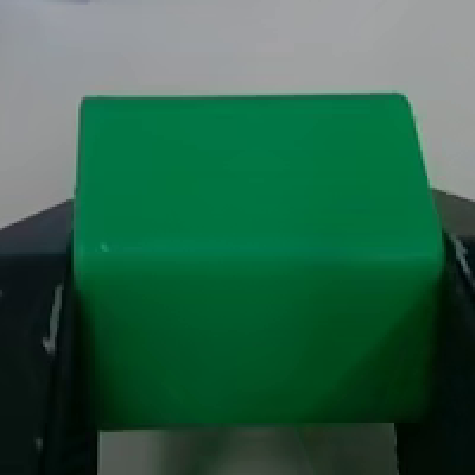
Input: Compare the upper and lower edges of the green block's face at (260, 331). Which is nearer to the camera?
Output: Upper
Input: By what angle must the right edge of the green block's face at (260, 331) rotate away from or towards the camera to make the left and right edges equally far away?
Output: Turn it 5 degrees towards the camera
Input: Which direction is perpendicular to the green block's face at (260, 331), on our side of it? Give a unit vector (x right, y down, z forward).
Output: [0.05, 0.57, -0.82]
